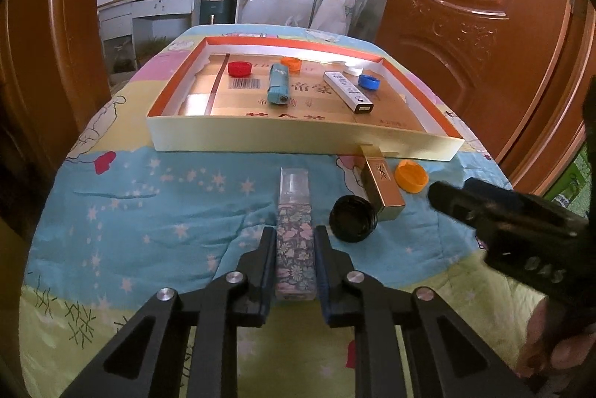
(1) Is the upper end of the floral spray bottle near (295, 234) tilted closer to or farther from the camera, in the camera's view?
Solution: farther
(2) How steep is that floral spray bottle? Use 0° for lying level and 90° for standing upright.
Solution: 3°
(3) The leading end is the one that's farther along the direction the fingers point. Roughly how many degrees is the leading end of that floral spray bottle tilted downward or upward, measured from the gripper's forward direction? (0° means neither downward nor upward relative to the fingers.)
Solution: 29° up
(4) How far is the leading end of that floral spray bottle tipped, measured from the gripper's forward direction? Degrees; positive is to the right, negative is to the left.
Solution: 0
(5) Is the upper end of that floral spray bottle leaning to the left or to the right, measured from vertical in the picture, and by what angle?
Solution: 1° left
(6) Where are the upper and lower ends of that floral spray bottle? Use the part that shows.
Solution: (294, 167) and (296, 300)
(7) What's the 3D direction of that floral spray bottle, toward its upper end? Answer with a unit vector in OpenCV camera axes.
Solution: [-0.01, -0.78, 0.63]
